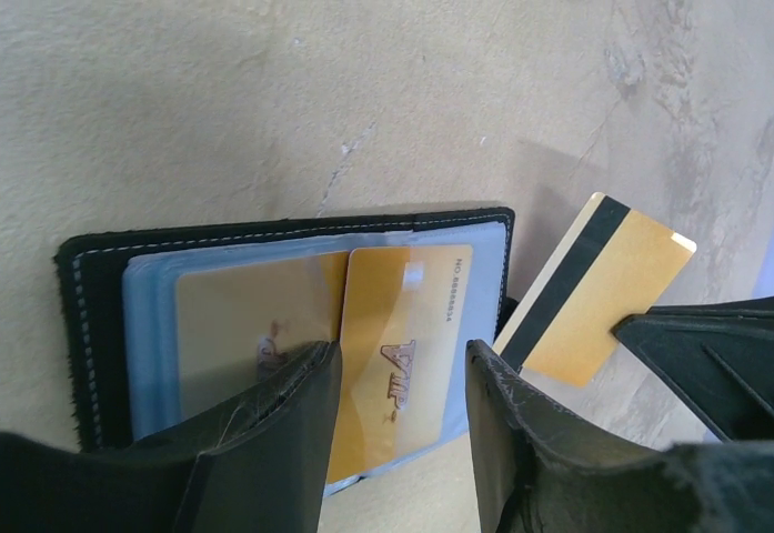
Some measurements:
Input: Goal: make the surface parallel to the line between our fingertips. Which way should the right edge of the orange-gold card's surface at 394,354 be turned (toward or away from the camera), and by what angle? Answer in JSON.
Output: {"turn": "toward", "degrees": 42}
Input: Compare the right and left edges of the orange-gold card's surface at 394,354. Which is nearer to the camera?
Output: left
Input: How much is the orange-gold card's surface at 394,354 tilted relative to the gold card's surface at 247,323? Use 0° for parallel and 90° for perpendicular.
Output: 0°
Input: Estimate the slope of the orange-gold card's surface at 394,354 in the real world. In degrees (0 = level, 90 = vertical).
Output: 1°
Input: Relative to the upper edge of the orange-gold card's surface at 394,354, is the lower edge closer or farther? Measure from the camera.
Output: farther
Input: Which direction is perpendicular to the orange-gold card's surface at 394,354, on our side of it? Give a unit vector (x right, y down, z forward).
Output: (0.61, 0.24, -0.75)
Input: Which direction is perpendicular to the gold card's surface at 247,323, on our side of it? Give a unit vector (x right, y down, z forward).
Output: (0.61, 0.24, -0.75)
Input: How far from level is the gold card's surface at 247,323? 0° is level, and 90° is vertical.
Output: 1°
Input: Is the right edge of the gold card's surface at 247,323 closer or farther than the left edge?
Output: farther
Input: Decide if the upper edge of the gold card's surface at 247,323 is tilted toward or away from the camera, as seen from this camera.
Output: toward
